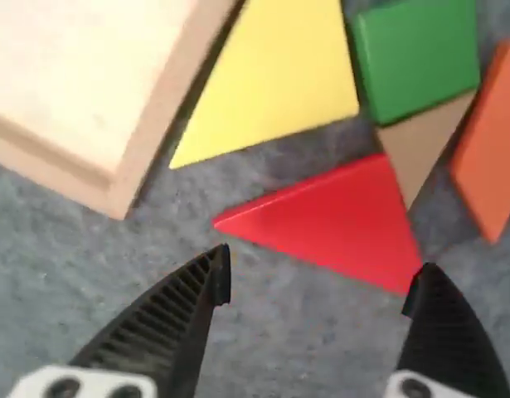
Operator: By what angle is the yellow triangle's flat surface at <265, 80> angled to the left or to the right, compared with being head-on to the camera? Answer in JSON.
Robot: {"direction": "none", "degrees": 0}
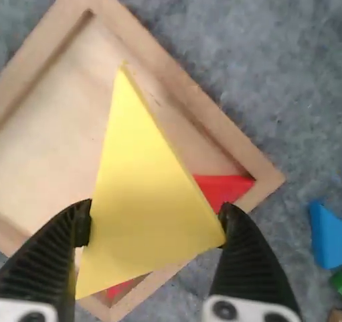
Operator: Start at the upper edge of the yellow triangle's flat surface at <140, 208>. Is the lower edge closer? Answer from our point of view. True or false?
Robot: False
